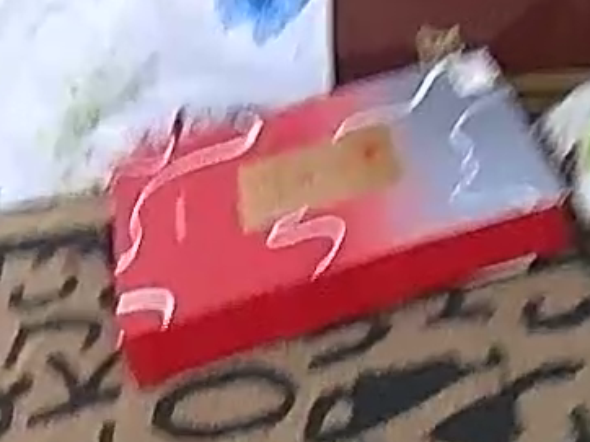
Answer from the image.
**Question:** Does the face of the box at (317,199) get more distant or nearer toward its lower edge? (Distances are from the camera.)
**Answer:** nearer

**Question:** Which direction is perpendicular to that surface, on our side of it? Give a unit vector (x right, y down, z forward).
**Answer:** [-0.24, -0.80, -0.54]

